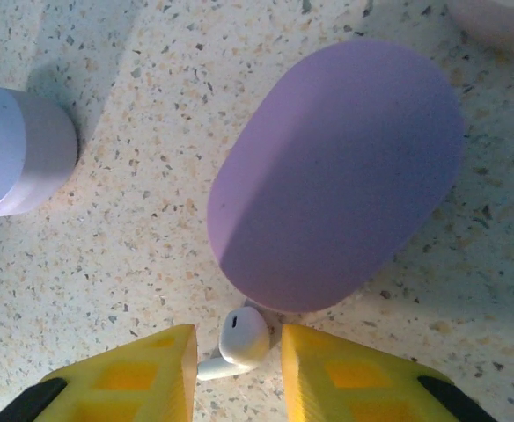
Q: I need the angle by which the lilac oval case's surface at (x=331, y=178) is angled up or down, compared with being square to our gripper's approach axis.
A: up by 20°
